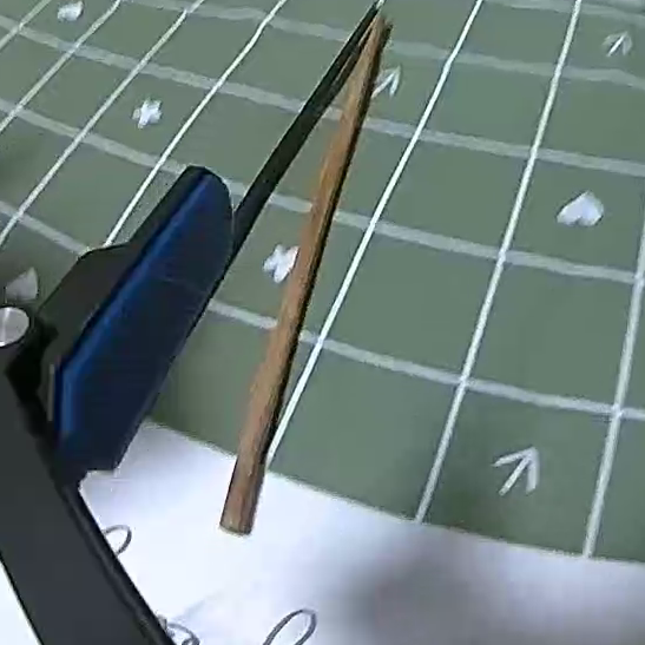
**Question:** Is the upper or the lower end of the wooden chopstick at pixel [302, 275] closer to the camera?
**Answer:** The lower end.

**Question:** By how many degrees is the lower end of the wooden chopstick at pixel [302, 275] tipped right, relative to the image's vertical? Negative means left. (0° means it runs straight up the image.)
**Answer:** -16

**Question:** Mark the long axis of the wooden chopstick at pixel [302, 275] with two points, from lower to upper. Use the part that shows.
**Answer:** [233, 532] and [385, 16]

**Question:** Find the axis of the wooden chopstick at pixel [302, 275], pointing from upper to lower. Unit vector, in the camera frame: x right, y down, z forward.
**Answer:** (-0.24, 0.87, -0.43)

